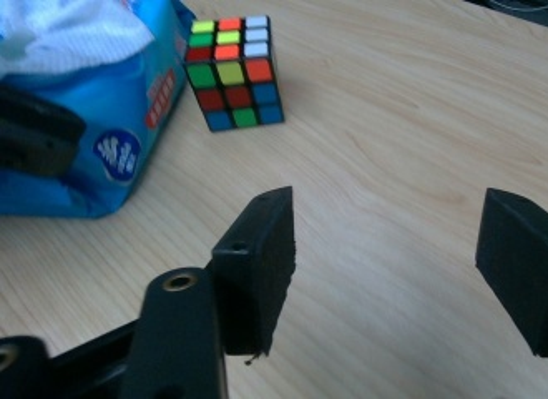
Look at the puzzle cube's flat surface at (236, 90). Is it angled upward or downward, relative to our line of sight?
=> downward
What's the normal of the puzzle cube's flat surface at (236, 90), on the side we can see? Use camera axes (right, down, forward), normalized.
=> x=0.03, y=0.78, z=-0.62
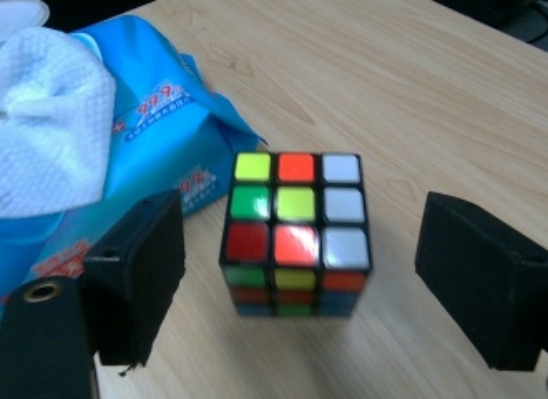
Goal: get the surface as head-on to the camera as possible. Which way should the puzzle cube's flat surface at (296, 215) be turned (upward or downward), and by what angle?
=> turn it downward by 32°
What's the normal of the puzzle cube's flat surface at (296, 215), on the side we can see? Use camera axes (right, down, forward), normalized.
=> x=-0.03, y=-0.56, z=-0.83
